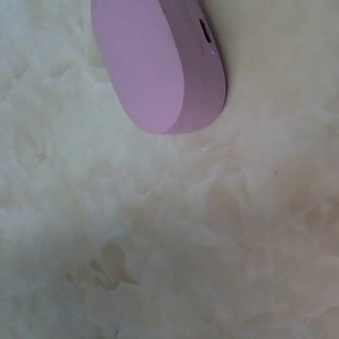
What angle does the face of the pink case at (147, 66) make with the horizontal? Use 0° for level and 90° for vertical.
2 degrees.

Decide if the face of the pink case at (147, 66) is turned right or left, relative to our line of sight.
Left.

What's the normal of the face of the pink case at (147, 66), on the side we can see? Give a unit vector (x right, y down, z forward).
x=-0.78, y=0.17, z=-0.60

